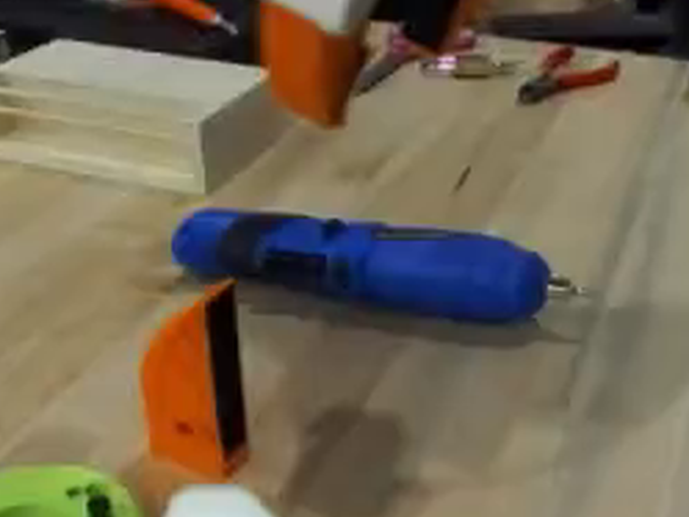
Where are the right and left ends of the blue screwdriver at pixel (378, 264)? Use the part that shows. (579, 293) and (173, 235)
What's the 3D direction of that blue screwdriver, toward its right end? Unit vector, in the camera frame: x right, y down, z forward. x=0.93, y=0.13, z=-0.35
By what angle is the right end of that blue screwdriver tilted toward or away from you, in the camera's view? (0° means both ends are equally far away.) 19° toward
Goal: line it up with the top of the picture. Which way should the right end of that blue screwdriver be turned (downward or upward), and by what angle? turn it 8° up
